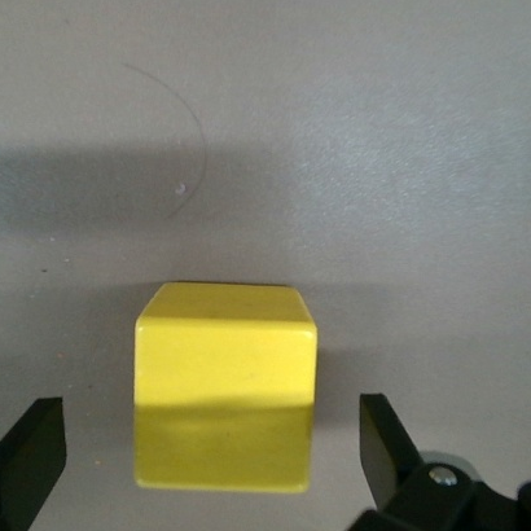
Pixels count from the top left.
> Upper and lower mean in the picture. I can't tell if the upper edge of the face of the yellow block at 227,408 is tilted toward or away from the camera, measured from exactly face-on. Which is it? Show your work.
Normal (right, down, forward): (0.04, 0.14, -0.99)
Result: Toward the camera.
